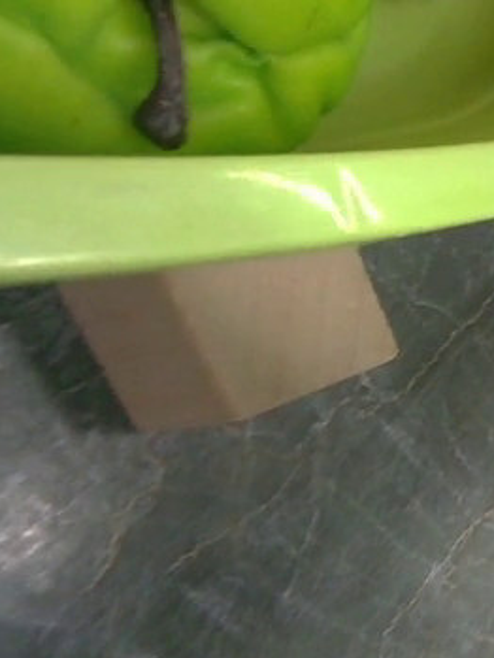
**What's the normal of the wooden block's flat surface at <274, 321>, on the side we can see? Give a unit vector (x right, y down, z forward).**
x=0.47, y=-0.13, z=-0.87

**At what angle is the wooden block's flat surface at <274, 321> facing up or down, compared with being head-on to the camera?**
9 degrees up.

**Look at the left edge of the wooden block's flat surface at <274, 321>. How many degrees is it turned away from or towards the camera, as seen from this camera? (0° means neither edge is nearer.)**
30 degrees towards.

